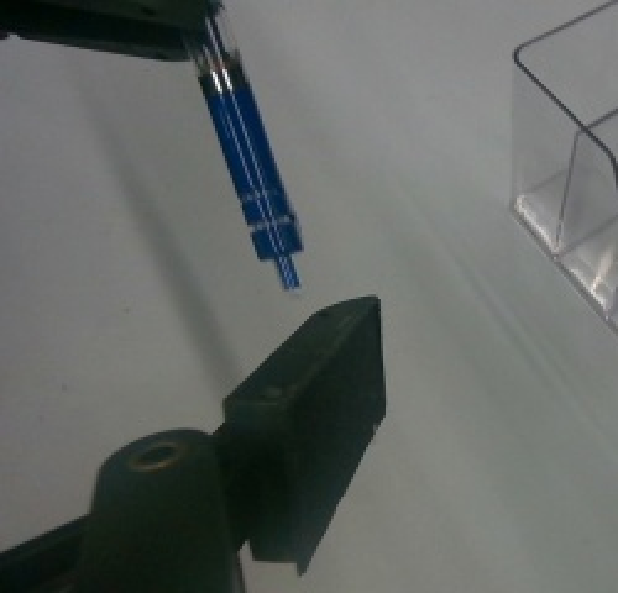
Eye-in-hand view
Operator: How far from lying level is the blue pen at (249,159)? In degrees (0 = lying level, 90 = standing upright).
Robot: 31°
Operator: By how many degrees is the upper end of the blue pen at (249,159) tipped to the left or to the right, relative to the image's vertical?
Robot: 19° left
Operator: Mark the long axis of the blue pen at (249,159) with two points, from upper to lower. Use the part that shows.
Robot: (198,7) and (293,288)
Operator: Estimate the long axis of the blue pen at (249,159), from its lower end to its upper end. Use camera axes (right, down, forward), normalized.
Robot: x=-0.30, y=-0.95, z=-0.03
